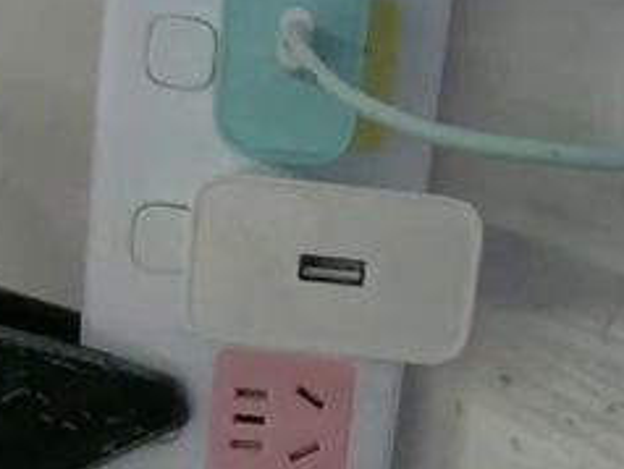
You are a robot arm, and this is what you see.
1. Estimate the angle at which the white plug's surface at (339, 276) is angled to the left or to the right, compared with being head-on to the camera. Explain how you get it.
Normal (right, down, forward): x=-0.12, y=0.00, z=-0.99
Result: to the left by 5 deg
